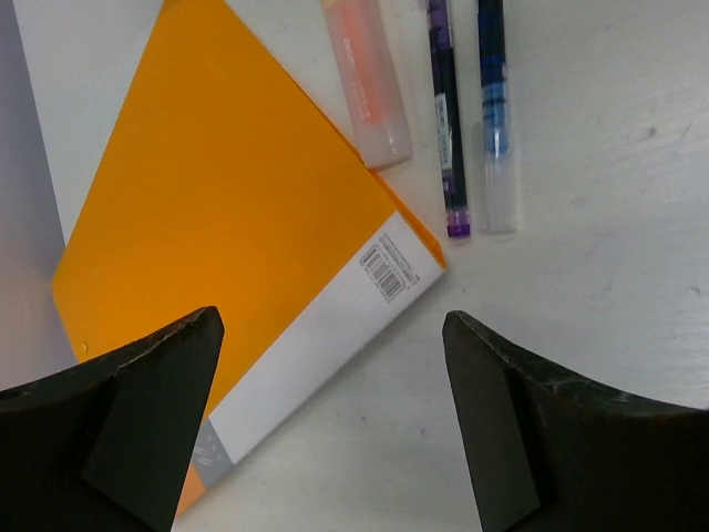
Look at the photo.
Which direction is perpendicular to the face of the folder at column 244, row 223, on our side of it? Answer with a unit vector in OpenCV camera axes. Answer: [-0.54, 0.12, -0.83]
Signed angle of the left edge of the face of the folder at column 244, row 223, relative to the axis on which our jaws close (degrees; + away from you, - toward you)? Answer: 33
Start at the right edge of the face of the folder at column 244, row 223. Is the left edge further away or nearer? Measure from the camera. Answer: Further away.
